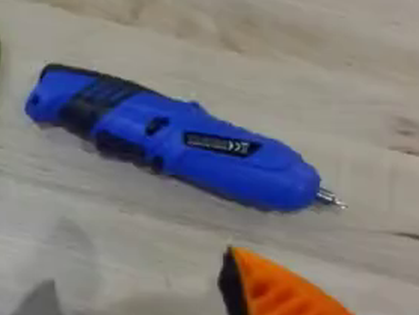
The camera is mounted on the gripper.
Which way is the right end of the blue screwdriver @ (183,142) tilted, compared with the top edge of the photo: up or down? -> Down
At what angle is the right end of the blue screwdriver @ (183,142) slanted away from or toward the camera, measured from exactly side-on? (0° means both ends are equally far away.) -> 0 deg
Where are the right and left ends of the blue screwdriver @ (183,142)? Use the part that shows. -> (344,205) and (33,83)
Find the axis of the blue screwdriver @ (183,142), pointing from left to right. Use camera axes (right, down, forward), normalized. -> [0.92, 0.38, 0.05]
